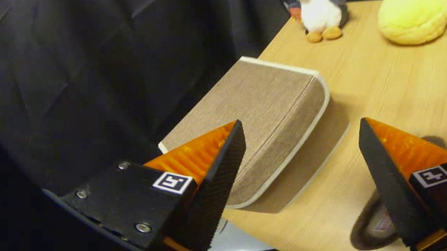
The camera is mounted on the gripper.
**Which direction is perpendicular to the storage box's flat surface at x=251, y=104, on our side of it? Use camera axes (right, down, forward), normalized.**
x=-0.63, y=-0.46, z=-0.62

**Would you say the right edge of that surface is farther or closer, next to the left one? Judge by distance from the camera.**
closer

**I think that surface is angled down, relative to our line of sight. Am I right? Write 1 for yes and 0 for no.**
0

